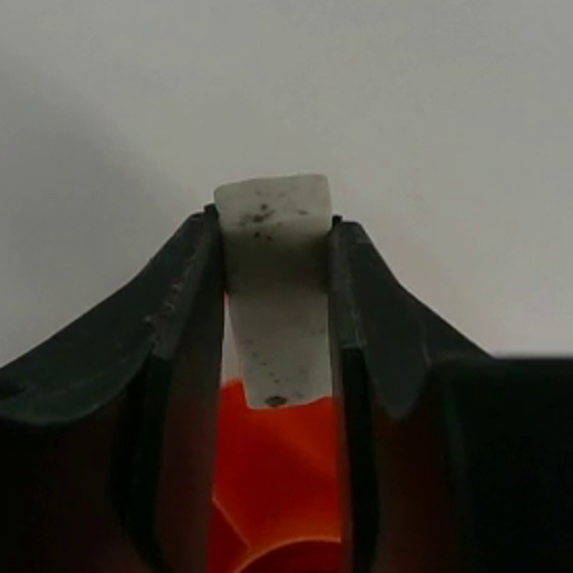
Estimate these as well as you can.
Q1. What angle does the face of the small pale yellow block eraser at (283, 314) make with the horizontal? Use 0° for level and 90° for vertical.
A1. 51°

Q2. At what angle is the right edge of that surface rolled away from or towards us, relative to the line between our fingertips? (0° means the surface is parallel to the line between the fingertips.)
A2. away by 7°

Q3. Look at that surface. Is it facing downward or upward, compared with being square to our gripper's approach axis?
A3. up

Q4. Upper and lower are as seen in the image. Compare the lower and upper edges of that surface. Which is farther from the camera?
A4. lower

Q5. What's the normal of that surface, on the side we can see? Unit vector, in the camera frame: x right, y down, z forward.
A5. (0.10, 0.68, -0.72)

